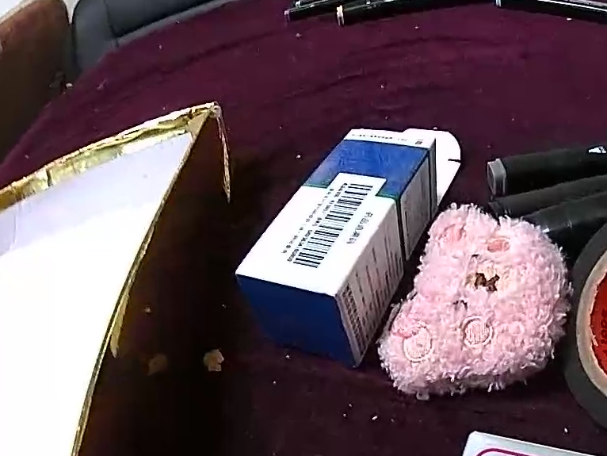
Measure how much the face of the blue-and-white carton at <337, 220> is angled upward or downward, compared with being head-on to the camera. 50° upward
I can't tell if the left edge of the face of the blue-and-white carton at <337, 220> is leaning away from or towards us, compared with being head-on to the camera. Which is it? away from us
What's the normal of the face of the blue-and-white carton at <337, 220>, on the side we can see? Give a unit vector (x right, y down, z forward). x=-0.26, y=-0.73, z=-0.63
